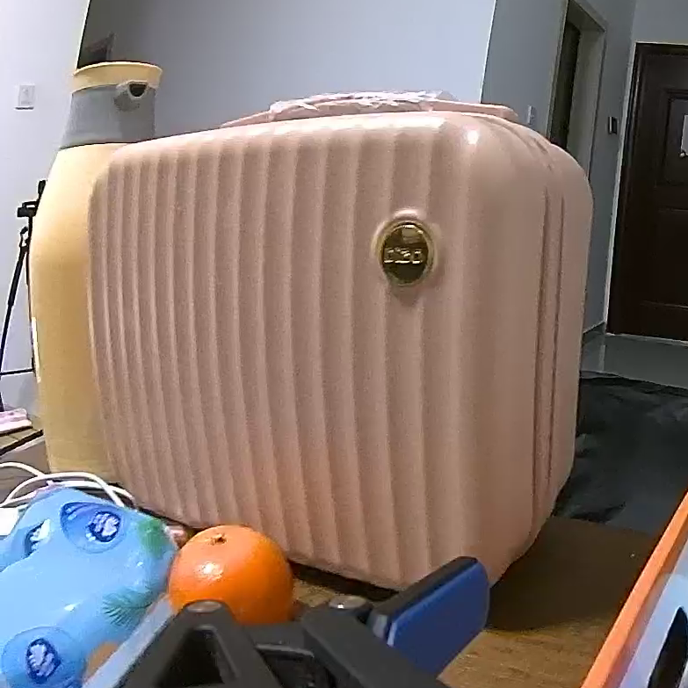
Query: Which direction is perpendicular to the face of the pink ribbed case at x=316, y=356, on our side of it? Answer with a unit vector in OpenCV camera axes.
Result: x=-0.56, y=0.19, z=-0.80
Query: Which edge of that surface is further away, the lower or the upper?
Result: lower
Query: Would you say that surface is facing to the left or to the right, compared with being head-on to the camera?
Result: left
